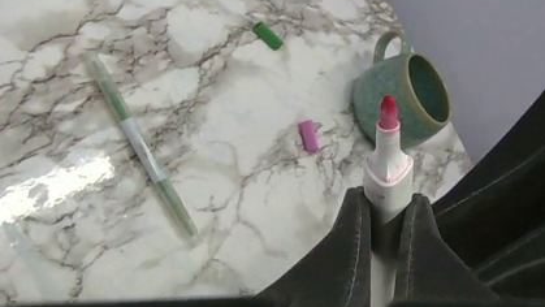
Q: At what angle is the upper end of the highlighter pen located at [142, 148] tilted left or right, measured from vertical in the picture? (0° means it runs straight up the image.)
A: Left by 30 deg.
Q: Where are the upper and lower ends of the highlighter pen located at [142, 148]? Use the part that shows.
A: [88, 54] and [193, 236]
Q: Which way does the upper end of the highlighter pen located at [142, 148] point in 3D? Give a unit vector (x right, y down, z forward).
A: (-0.47, -0.88, 0.00)
